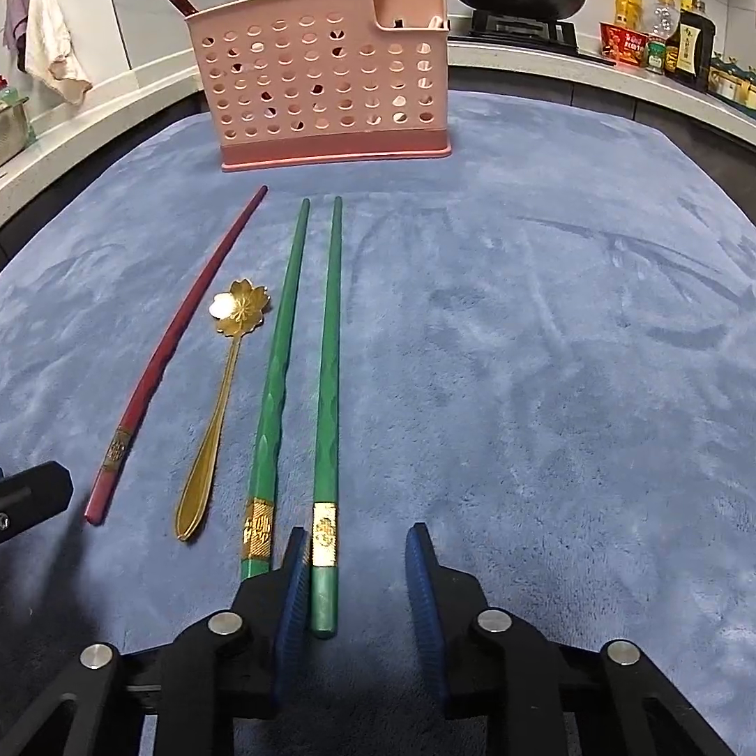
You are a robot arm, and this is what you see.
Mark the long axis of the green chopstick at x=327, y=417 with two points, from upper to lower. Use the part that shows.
x=338, y=197 and x=323, y=637

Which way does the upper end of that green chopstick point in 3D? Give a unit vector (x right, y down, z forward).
x=-0.04, y=-0.75, z=0.66

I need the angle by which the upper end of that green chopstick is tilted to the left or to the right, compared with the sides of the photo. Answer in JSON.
{"direction": "right", "degrees": 2}

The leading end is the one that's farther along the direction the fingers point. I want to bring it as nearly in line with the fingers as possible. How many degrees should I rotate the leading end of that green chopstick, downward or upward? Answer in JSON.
{"turn": "down", "degrees": 42}

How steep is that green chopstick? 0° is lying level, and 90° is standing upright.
1°.

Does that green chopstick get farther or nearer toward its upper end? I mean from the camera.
Farther.

